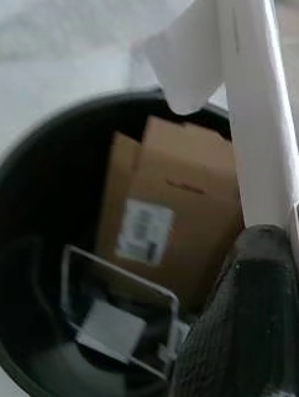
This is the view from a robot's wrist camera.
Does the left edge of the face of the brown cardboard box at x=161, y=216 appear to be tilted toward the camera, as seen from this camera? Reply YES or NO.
NO
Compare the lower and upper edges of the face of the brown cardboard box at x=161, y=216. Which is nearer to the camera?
Upper.
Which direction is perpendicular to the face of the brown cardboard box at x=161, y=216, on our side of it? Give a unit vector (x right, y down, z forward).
(-0.22, 0.61, -0.76)
